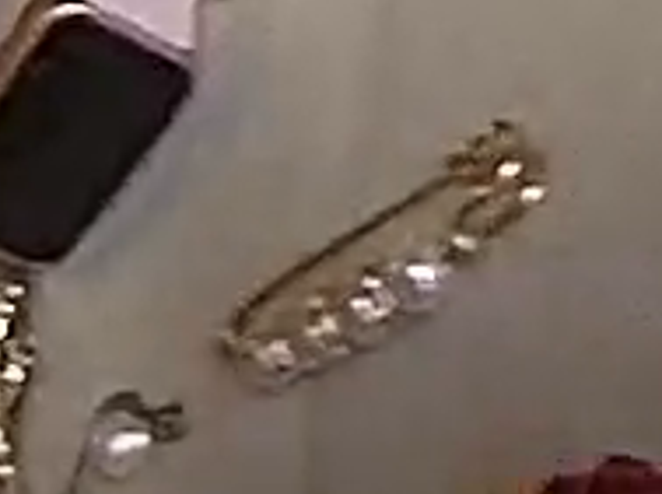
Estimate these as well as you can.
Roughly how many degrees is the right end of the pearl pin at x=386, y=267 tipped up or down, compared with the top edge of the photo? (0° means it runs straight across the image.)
35° up
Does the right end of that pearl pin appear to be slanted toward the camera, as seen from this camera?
yes
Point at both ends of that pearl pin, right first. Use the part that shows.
x=543, y=159 and x=230, y=374
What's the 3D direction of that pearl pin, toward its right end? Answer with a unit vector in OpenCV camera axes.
[0.69, -0.47, -0.55]
